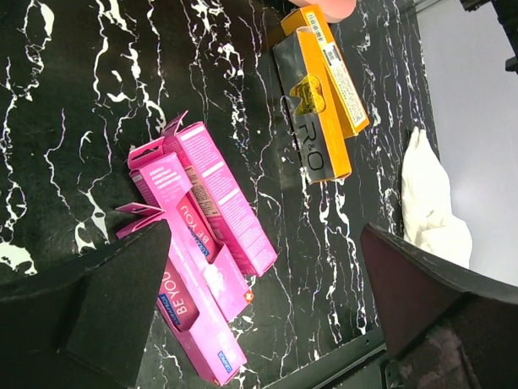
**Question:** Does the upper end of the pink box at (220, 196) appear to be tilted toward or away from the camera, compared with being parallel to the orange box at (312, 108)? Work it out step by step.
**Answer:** Ends: upper (176, 117); lower (263, 273)
Axis, lower to upper (right, down, forward): (-0.45, -0.86, -0.23)
Other ends: upper (293, 30); lower (329, 180)
Other axis, lower to upper: (-0.24, -0.97, -0.05)
Result: toward

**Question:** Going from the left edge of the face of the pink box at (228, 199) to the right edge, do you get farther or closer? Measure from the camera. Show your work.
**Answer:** Normal (right, down, forward): (0.62, -0.13, -0.77)
Result: farther

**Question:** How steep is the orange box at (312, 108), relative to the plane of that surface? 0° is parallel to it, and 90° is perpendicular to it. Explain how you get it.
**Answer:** Ends: lower (329, 180); upper (293, 30)
Axis, upper to lower (right, down, forward): (0.24, 0.97, 0.05)
Other normal: (0.62, -0.13, -0.77)
Result: 1°

